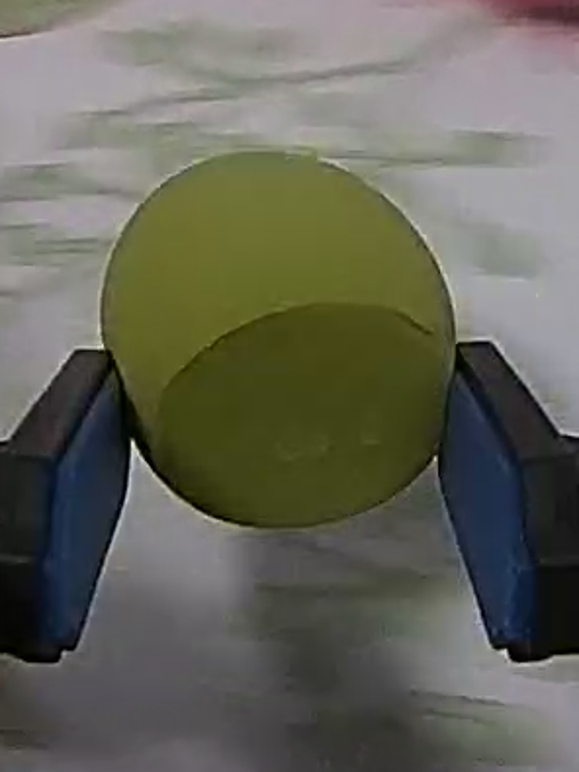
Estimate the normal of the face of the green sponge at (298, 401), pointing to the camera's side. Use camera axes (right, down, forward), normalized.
[0.15, 0.58, -0.80]
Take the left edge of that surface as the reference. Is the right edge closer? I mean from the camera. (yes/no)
no
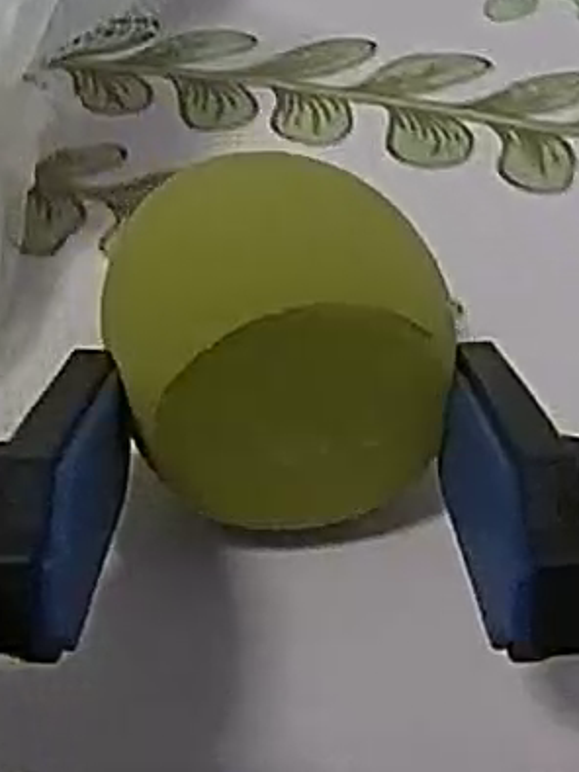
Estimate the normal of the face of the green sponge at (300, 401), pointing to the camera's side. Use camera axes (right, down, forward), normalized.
[0.11, 0.67, -0.74]
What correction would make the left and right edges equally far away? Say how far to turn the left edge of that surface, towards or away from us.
turn it 9 degrees away from us
